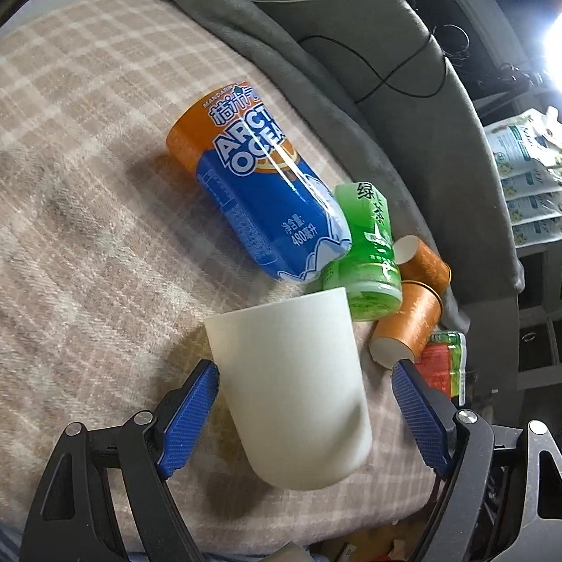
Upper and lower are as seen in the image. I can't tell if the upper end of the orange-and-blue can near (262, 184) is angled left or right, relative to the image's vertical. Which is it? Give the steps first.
Ends: upper (199, 99); lower (323, 272)
Result: left
